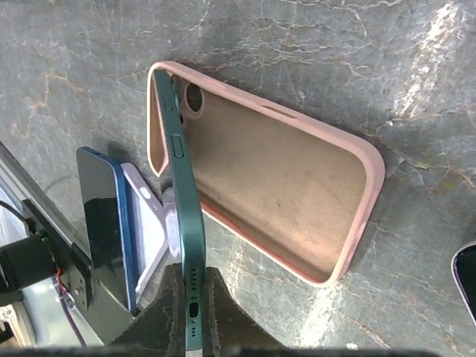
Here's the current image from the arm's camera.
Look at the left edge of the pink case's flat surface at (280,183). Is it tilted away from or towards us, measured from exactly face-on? Away from us.
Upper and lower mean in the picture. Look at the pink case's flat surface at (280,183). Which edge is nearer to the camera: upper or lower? The upper edge.
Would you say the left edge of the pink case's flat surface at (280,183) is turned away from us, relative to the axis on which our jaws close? Yes.
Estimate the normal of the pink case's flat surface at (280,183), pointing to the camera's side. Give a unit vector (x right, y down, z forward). x=-0.69, y=0.24, z=-0.69
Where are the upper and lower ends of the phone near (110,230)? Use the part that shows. (95,145) and (124,314)
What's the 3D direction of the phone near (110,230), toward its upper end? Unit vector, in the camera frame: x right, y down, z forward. x=-0.02, y=-0.95, z=-0.31
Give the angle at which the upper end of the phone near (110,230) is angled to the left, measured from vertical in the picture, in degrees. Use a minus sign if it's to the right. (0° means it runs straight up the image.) 10
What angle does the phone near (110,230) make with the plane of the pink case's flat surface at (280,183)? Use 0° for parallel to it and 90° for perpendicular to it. 0 degrees.
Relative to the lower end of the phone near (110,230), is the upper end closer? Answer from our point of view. Yes.
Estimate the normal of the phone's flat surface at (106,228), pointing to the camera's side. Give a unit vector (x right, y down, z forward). x=-0.69, y=0.24, z=-0.69
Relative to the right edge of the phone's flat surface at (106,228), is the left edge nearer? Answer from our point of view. No.
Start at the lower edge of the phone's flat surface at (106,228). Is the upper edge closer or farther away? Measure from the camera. Closer.
